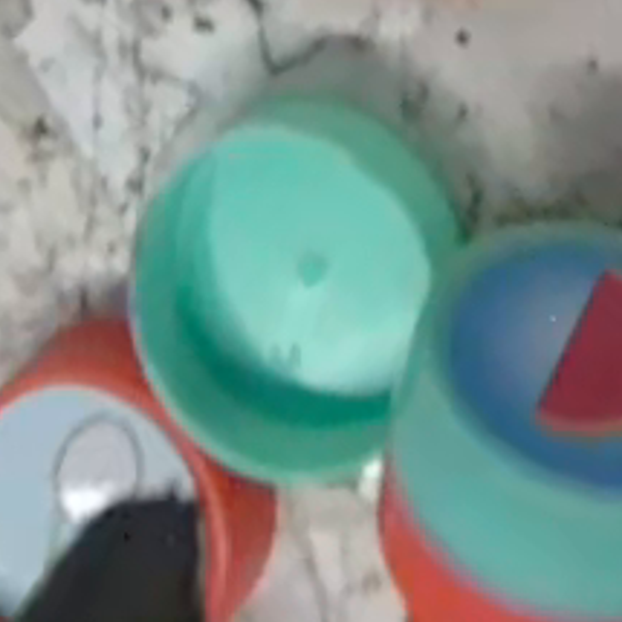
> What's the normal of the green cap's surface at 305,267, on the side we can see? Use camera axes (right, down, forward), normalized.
x=-0.36, y=0.53, z=-0.76
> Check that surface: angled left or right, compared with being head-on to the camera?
Left.
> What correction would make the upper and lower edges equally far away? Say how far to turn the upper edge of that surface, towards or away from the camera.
Turn it 34 degrees away from the camera.
